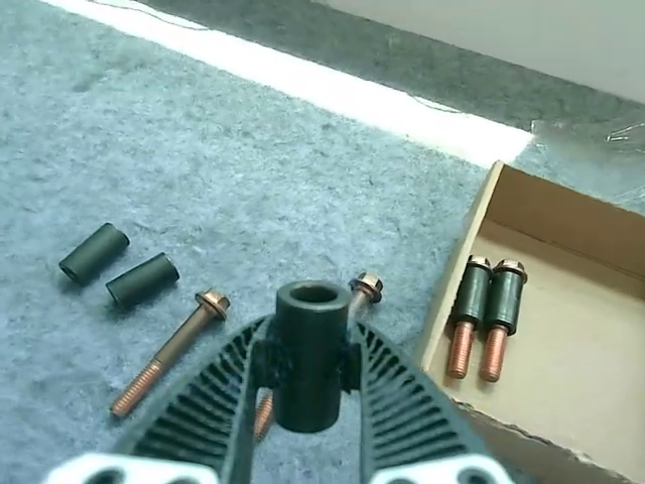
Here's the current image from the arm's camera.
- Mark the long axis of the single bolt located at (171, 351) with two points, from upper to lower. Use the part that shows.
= (222, 293) and (114, 416)
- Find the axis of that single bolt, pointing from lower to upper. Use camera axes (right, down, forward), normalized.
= x=0.55, y=-0.70, z=0.46
